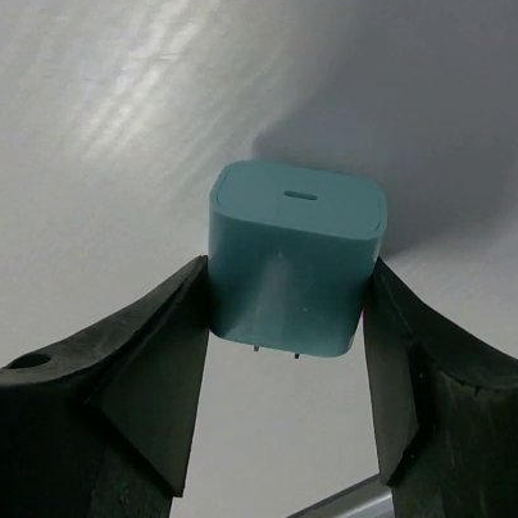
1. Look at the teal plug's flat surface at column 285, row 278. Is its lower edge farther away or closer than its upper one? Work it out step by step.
Normal (right, down, forward): x=-0.16, y=0.58, z=-0.80
Result: farther away
